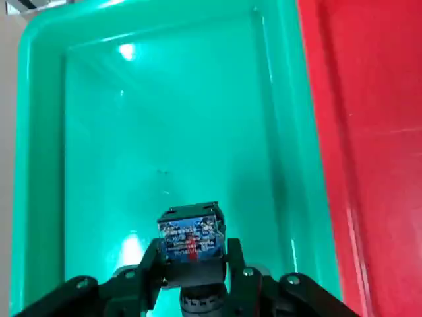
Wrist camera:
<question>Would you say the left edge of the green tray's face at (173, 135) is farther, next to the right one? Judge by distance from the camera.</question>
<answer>yes</answer>
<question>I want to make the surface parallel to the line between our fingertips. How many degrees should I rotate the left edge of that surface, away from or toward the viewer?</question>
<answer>turn it 10 degrees toward the viewer</answer>
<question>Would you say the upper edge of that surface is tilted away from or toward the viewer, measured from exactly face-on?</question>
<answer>away from the viewer</answer>
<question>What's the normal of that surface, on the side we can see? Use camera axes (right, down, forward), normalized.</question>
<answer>(-0.19, -0.14, -0.97)</answer>
